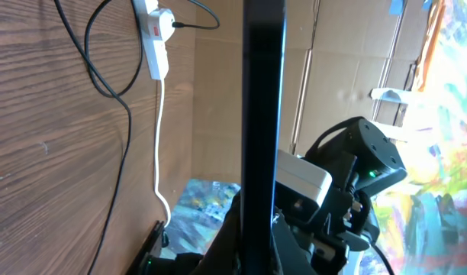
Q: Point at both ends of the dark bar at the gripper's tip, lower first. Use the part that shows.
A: 254,274 and 265,0
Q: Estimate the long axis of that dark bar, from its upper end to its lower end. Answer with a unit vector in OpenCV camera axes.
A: x=0.00, y=0.94, z=0.33
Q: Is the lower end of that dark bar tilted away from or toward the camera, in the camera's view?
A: Away
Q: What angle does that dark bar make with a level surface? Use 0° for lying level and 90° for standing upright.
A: 4 deg
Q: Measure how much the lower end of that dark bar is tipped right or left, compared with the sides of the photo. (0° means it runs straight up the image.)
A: 2 deg left
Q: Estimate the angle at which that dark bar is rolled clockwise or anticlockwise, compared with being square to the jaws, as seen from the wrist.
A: 0 deg
